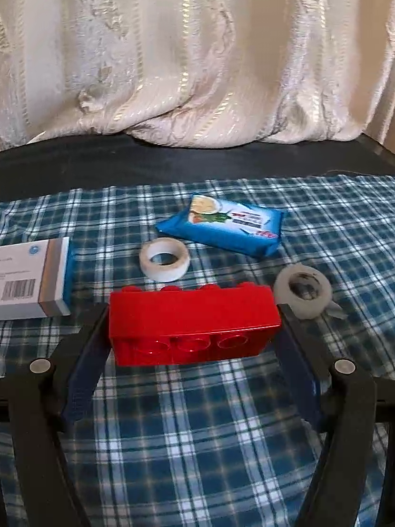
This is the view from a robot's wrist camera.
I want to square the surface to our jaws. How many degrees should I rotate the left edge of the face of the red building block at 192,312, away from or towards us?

turn it 4 deg away from us

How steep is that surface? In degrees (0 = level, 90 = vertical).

6 deg

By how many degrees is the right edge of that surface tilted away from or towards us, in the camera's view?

6 deg away from us

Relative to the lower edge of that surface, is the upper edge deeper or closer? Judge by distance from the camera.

deeper

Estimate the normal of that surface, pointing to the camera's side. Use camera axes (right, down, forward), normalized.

x=0.11, y=-0.62, z=-0.78

